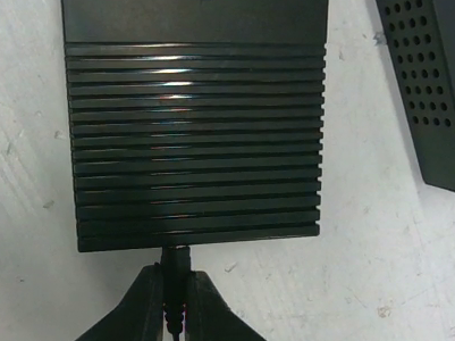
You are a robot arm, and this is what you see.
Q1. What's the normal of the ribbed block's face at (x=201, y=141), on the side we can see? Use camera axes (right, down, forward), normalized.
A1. (0.24, 0.12, -0.96)

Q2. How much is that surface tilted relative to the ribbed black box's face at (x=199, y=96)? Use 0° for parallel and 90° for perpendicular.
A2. 0 degrees.

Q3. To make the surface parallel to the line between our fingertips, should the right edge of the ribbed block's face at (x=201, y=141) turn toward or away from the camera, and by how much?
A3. Turn it toward the camera by 9 degrees.

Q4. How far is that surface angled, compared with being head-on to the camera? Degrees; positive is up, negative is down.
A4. -4

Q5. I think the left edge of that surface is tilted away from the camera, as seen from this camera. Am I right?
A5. Nope.

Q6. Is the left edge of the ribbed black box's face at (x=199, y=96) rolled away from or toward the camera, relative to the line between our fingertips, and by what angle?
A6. Toward the camera by 9 degrees.

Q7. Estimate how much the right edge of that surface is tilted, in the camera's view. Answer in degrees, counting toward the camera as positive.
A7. -11

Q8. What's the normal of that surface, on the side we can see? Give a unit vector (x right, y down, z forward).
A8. (0.25, 0.12, -0.96)

